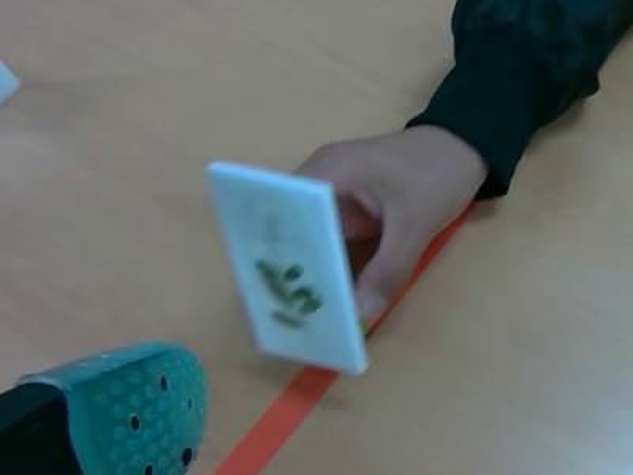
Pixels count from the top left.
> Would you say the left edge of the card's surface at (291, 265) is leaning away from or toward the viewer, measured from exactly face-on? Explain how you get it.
Normal (right, down, forward): (-0.52, 0.42, -0.74)
Result: Away
